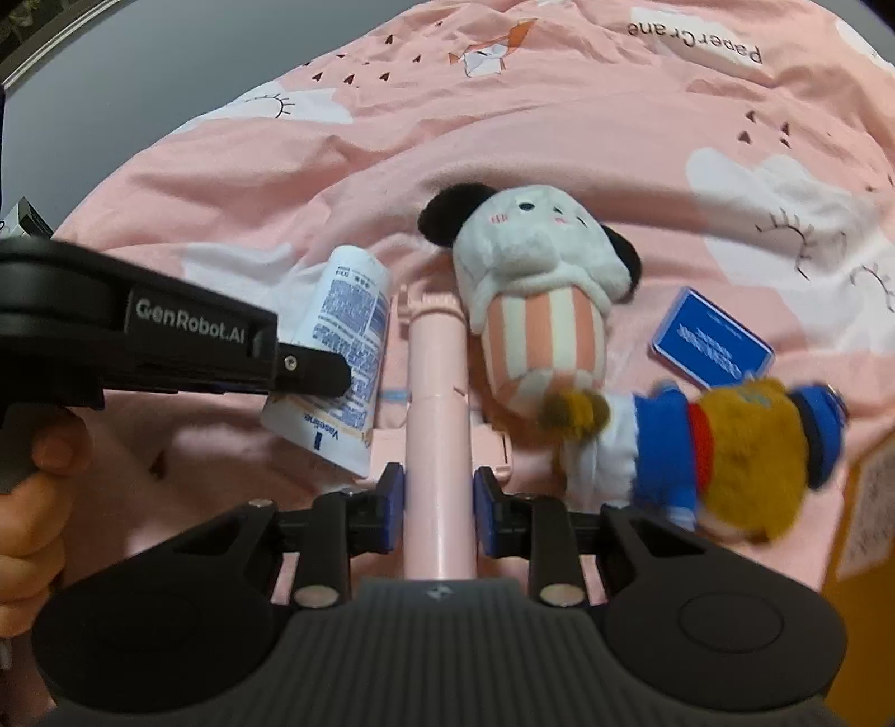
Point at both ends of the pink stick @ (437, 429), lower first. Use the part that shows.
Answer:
(438, 580) and (436, 278)
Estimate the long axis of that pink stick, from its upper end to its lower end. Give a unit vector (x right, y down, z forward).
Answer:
(0.02, 0.73, -0.69)
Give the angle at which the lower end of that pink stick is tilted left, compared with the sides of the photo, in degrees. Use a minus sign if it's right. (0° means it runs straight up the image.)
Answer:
0
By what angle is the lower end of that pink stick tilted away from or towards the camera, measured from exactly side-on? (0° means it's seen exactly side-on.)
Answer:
towards by 40 degrees
